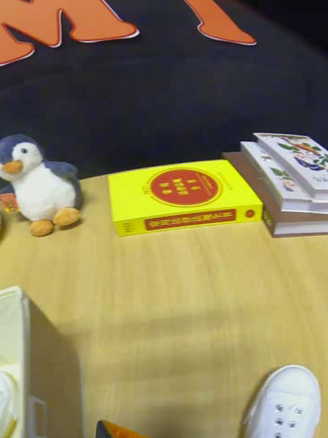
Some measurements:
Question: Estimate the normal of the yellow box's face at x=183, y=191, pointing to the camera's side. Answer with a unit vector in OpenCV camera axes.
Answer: (-0.11, -0.77, -0.63)

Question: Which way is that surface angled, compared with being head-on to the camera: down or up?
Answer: up

